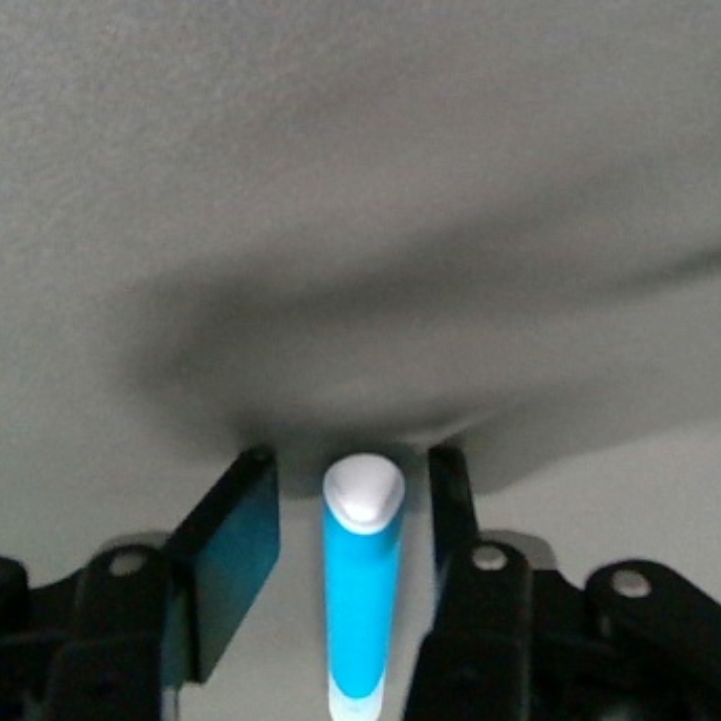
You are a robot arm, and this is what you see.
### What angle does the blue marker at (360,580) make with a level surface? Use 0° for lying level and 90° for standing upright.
5°

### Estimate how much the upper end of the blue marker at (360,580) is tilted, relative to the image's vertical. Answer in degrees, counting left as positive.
-2

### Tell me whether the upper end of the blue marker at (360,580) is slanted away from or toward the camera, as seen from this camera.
toward

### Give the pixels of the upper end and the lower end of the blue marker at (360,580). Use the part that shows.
(364,455) and (355,720)

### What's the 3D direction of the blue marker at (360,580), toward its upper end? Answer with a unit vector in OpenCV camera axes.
x=0.02, y=-0.67, z=-0.74

